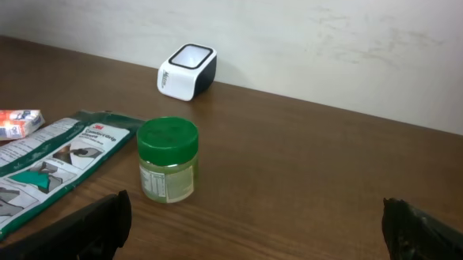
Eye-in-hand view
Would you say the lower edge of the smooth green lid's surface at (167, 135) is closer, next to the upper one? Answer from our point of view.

yes

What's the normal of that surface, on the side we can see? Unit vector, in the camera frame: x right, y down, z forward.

x=0.09, y=-0.81, z=-0.58

